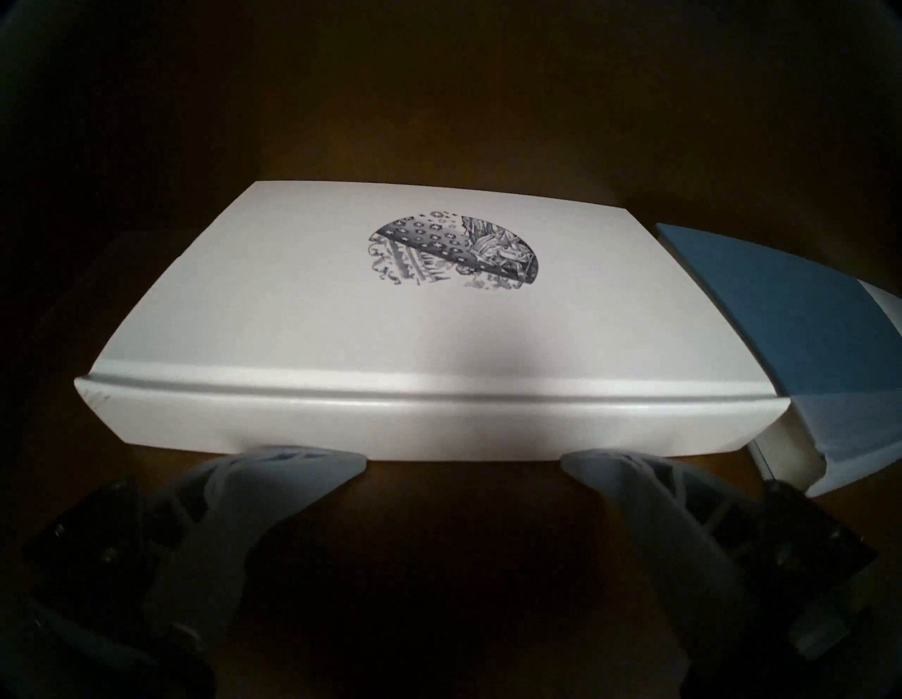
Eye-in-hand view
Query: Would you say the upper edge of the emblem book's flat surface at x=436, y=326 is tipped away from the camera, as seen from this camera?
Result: Yes.
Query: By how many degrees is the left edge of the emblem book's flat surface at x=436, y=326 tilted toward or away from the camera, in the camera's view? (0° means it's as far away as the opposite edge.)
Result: Toward by 6 deg.
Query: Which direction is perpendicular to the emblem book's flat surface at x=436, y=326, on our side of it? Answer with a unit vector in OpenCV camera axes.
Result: [0.10, -0.69, -0.71]
